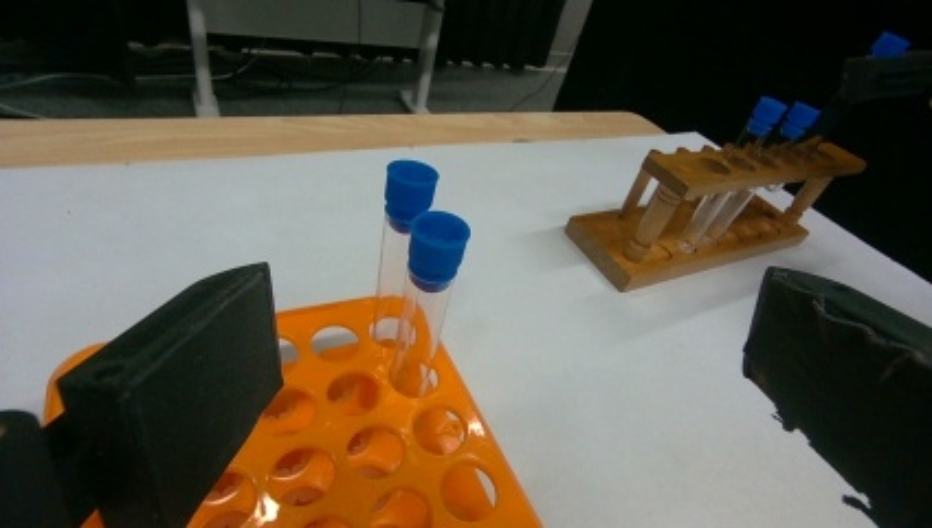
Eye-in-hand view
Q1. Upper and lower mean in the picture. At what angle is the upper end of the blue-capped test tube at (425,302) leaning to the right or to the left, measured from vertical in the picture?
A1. Right by 12 degrees.

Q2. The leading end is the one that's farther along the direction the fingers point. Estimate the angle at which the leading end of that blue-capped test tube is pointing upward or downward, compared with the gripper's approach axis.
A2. Down by 66 degrees.

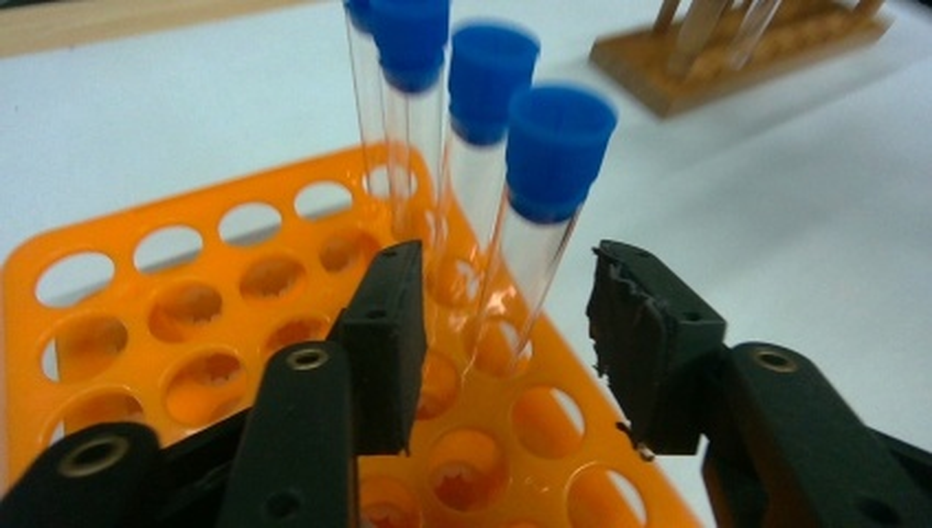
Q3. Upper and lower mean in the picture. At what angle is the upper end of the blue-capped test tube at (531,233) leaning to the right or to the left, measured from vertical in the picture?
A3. Right by 15 degrees.

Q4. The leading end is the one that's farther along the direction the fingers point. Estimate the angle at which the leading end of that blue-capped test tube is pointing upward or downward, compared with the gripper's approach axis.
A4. Down by 55 degrees.

